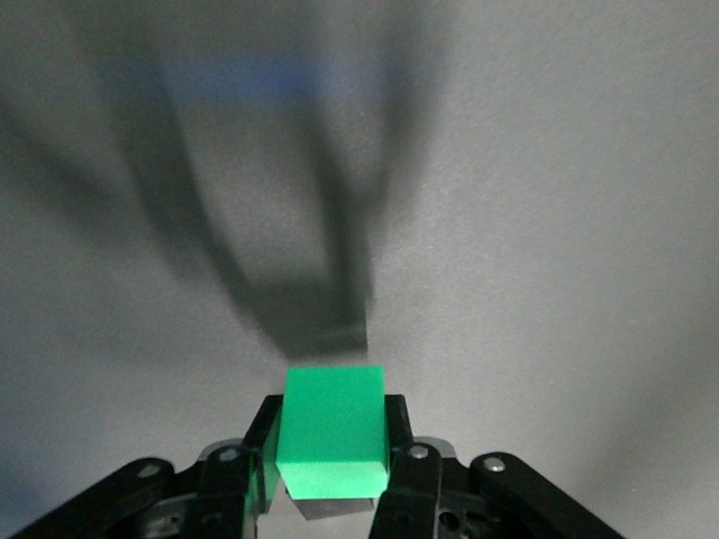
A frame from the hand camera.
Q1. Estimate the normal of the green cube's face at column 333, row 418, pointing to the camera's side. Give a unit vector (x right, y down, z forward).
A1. [-0.07, -0.72, -0.69]

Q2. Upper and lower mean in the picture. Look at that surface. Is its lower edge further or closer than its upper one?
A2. closer

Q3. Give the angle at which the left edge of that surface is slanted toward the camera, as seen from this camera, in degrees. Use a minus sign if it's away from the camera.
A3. -8

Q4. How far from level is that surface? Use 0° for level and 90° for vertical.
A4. 86 degrees

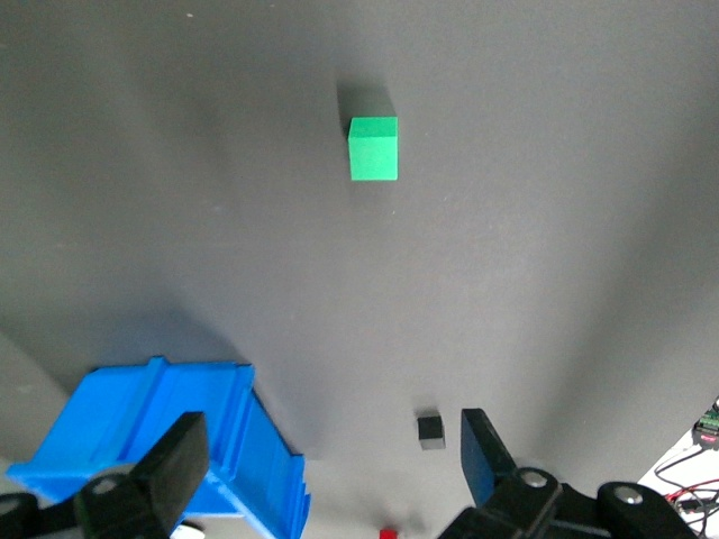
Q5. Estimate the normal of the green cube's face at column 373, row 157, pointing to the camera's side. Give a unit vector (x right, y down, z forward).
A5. [-0.12, 0.66, -0.74]

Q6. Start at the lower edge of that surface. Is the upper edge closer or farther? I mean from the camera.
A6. closer

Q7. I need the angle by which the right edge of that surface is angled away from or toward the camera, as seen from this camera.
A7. 6 degrees toward the camera

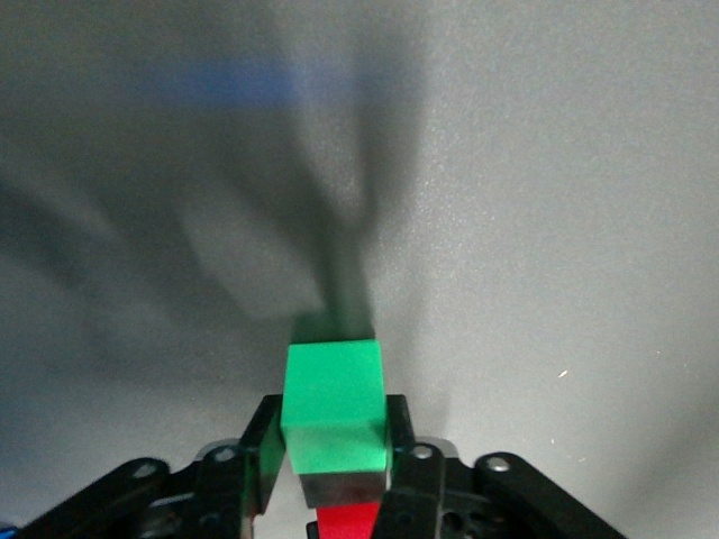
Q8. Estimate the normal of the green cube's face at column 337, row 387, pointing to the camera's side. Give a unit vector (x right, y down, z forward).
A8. [-0.01, -0.83, -0.55]

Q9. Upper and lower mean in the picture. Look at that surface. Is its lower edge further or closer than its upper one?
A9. closer

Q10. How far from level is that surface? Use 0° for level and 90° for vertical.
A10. 84 degrees

